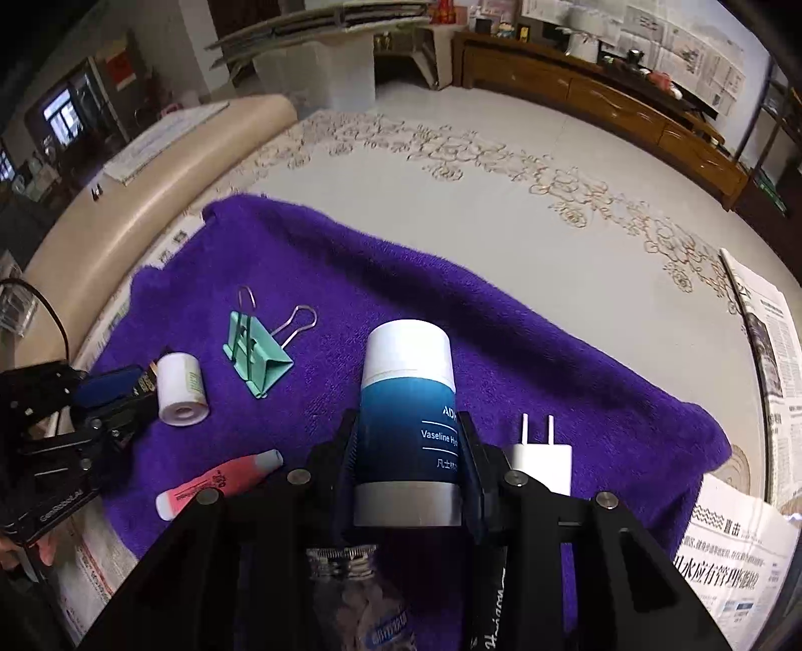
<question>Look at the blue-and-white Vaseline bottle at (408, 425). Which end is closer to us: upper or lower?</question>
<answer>lower</answer>
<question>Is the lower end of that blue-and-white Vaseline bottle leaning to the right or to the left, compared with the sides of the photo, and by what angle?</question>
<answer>1 degree left</answer>
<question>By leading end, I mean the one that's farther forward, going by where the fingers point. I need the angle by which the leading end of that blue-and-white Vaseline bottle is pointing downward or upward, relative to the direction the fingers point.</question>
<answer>43 degrees up</answer>
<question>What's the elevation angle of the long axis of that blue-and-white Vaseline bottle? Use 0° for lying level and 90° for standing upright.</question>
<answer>6 degrees</answer>
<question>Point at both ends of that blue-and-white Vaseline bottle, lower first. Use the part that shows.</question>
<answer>(406, 529) and (410, 319)</answer>
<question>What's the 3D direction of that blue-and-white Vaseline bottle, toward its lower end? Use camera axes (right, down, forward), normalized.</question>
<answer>[-0.03, 0.82, -0.57]</answer>
